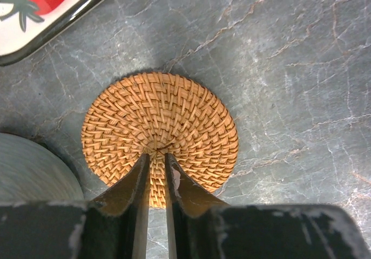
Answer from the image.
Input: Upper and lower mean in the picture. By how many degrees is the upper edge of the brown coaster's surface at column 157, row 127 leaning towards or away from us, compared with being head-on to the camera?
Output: 26° towards
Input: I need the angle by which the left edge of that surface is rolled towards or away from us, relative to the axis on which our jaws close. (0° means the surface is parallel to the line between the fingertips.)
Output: 5° away
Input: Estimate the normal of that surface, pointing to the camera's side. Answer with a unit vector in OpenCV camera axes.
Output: x=0.01, y=0.45, z=-0.89
